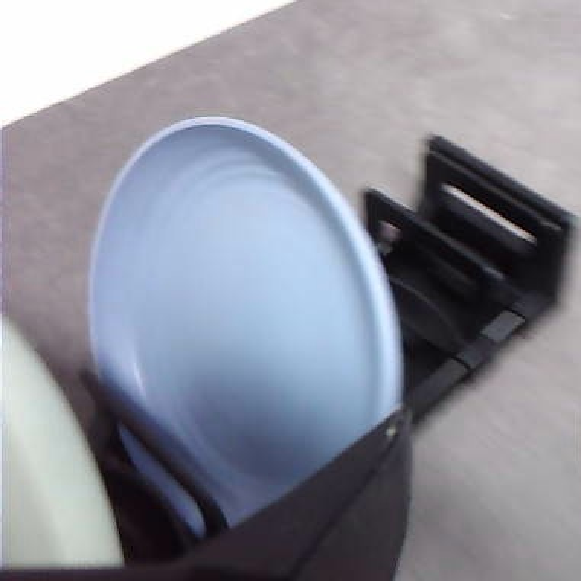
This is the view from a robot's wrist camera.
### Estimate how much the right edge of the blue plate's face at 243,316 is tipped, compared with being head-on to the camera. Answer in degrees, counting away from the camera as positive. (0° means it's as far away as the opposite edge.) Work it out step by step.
Normal (right, down, forward): (-0.72, 0.05, -0.70)
Result: -49

